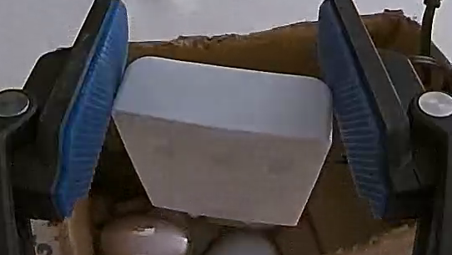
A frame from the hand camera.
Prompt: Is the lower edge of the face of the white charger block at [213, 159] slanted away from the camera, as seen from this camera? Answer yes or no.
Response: Yes.

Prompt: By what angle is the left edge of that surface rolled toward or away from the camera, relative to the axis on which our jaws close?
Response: 6° away from the camera.

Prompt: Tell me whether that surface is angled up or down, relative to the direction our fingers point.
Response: Down.

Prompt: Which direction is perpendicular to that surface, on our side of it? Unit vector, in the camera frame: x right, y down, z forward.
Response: (-0.09, 0.84, -0.54)

